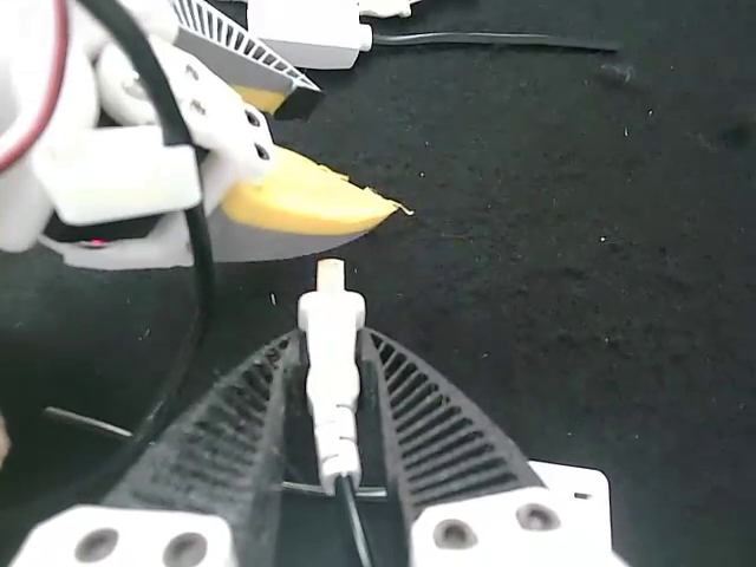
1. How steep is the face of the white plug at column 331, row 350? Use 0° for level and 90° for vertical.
10 deg
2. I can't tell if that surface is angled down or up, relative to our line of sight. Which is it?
up
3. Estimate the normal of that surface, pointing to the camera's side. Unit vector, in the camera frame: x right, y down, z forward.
x=0.15, y=-0.53, z=-0.84
